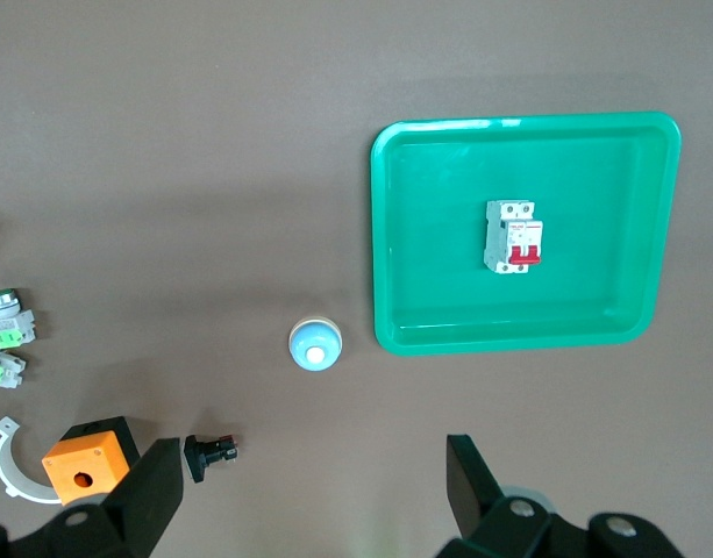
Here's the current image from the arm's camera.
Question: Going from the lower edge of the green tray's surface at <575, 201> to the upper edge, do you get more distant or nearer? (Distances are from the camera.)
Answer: Nearer.

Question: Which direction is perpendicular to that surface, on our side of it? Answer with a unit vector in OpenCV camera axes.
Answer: [0.06, 0.28, -0.96]

